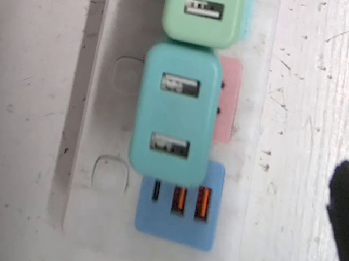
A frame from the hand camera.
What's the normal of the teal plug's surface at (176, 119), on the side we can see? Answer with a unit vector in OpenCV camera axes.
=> (-0.04, 0.29, -0.96)
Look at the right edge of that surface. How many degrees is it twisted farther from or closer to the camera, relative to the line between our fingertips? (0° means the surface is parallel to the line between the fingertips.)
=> Closer to the camera by 7 degrees.
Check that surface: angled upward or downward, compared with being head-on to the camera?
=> Downward.
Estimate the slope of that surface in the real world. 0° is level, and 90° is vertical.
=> 2 degrees.
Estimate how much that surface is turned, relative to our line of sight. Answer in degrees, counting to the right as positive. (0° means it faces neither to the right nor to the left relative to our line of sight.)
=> -2
